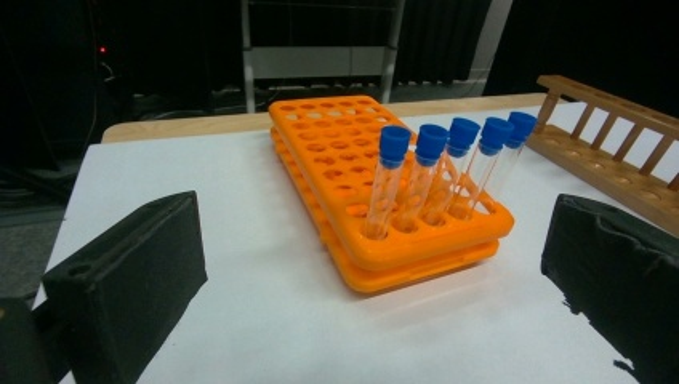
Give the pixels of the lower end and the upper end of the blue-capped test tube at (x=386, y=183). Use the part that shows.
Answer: (x=374, y=239) and (x=398, y=126)
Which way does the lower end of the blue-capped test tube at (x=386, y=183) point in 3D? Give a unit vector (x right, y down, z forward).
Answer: x=-0.09, y=0.78, z=0.62
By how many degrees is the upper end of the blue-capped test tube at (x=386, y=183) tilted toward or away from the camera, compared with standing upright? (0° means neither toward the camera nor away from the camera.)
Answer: 2 degrees toward the camera
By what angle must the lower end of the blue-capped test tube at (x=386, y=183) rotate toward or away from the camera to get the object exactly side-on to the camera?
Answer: Turn it 37 degrees toward the camera
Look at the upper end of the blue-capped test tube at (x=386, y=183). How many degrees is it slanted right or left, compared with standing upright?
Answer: 1 degree right
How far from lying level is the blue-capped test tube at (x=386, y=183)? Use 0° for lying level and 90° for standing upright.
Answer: 88 degrees
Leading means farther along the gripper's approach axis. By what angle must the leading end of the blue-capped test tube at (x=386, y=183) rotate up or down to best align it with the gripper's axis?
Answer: Turn it 69 degrees up
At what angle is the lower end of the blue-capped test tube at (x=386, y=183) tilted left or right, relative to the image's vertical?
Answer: 12 degrees left
